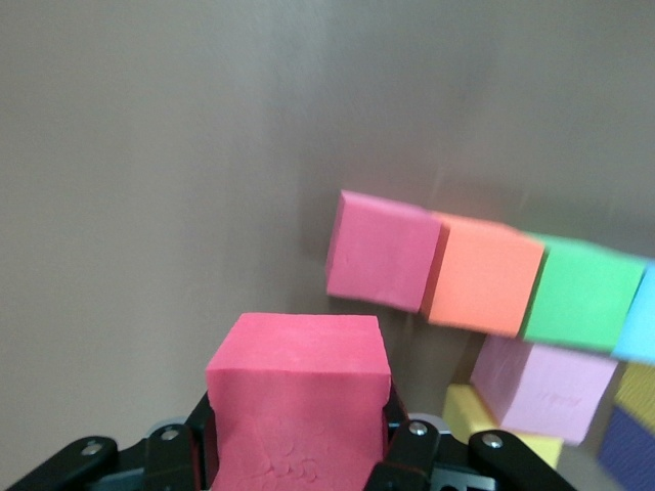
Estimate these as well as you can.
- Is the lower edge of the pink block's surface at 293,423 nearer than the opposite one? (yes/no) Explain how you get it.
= Normal (right, down, forward): x=-0.01, y=0.12, z=-0.99
Result: no
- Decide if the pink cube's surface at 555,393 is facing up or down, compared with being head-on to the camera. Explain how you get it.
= Normal (right, down, forward): x=-0.01, y=0.21, z=-0.98
Result: down
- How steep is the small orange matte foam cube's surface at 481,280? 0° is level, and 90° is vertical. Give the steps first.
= Normal (right, down, forward): x=0.01, y=0.20, z=-0.98
Up: x=0.01, y=0.23, z=-0.97
Result: 2°
